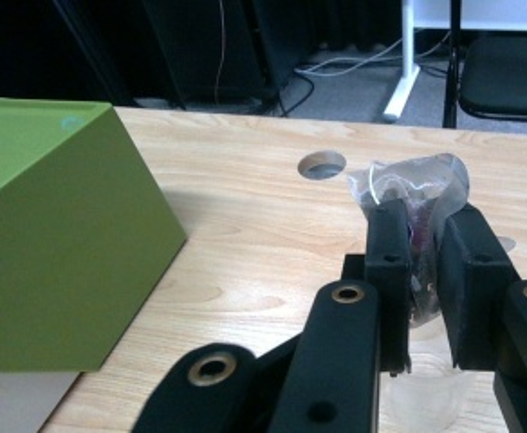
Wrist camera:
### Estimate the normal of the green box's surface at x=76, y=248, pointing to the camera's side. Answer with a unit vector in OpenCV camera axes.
(0.90, 0.06, -0.42)

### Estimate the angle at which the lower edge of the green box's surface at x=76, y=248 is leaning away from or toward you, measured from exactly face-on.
7 degrees away from me

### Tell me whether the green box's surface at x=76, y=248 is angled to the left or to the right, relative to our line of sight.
To the right

